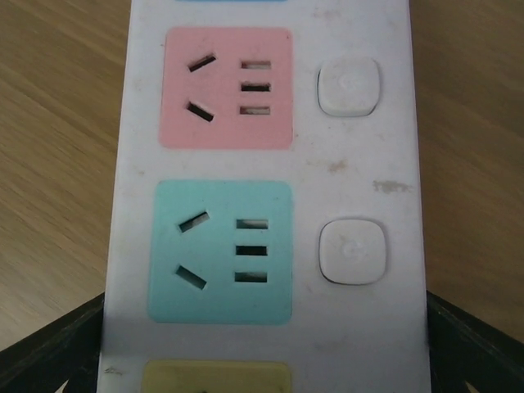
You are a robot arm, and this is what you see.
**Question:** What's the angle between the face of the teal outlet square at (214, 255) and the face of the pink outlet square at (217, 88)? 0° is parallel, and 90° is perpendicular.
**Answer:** 1°

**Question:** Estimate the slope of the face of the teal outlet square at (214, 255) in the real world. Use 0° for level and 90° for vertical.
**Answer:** 2°

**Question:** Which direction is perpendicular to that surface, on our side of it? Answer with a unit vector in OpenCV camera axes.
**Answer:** [-0.01, -0.15, -0.99]

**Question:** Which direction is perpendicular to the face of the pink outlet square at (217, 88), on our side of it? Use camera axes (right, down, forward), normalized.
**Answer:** [-0.02, -0.17, -0.99]

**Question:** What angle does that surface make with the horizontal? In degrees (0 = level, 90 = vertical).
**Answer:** 2°

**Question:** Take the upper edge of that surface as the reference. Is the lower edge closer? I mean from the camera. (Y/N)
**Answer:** Y

